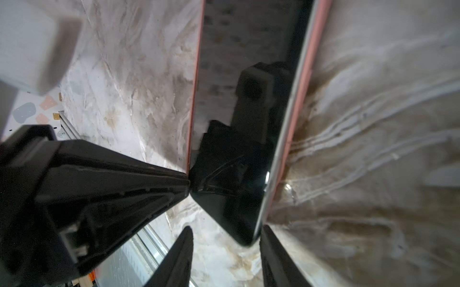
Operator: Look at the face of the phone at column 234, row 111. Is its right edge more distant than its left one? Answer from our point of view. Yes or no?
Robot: No
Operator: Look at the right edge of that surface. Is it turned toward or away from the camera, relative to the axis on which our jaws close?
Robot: Toward the camera
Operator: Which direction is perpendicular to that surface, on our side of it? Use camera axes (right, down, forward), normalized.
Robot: (-0.58, 0.14, -0.80)
